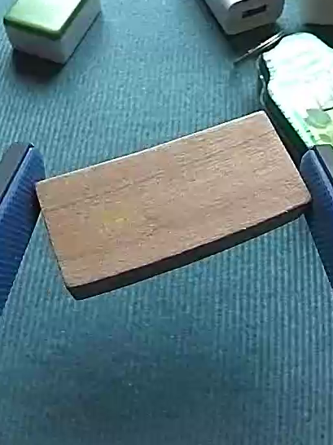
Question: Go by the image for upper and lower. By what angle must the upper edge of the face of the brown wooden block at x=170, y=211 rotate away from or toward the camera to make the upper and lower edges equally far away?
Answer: turn it toward the camera by 25 degrees

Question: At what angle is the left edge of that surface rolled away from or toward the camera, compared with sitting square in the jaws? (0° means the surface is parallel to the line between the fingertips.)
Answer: away by 2 degrees

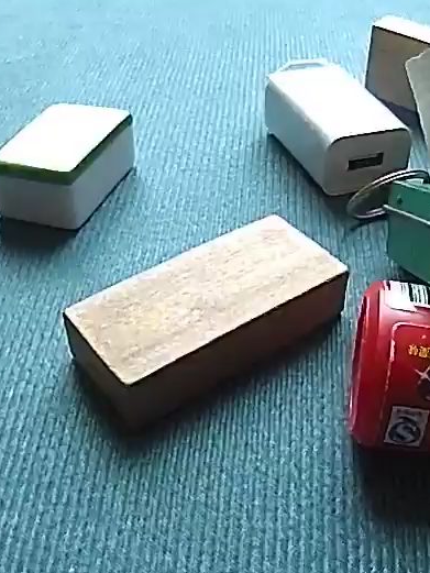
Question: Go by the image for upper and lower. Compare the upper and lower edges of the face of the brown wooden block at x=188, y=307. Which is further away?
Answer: upper

